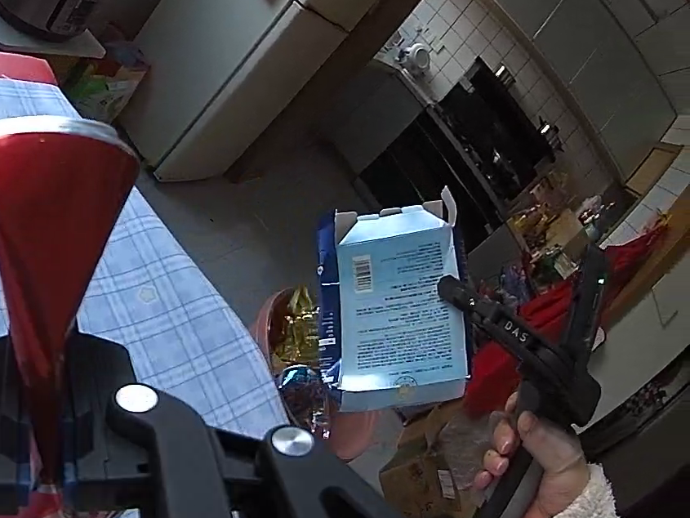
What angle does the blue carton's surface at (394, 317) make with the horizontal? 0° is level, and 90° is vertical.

70°

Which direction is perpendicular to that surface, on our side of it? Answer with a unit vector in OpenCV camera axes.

(-0.17, -0.19, -0.97)

